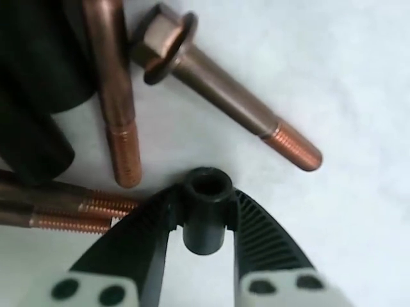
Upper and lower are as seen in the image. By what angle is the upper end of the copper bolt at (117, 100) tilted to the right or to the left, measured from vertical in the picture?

9° left

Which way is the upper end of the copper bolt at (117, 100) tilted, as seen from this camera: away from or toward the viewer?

toward

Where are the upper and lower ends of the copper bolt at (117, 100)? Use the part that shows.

(101, 0) and (130, 187)

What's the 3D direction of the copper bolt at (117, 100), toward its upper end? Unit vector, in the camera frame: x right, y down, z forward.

[0.08, -0.72, -0.69]

